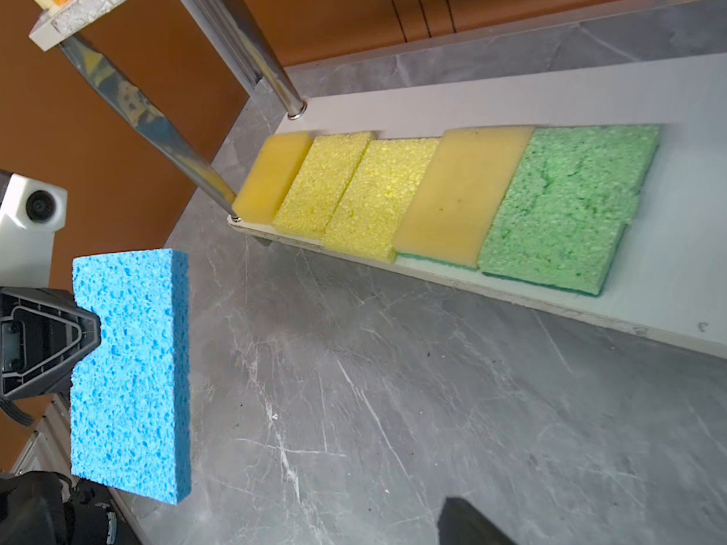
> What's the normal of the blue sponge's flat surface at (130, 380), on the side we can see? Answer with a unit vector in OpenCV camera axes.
(-0.19, -0.05, -0.98)
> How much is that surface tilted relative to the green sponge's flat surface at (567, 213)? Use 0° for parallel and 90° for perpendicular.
30°
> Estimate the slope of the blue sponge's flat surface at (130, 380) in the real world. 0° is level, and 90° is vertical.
30°
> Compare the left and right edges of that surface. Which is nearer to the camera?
right
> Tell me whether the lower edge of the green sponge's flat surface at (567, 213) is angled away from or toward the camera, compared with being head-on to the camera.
toward
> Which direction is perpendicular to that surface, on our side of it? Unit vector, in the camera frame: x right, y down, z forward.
(-0.41, -0.47, -0.78)
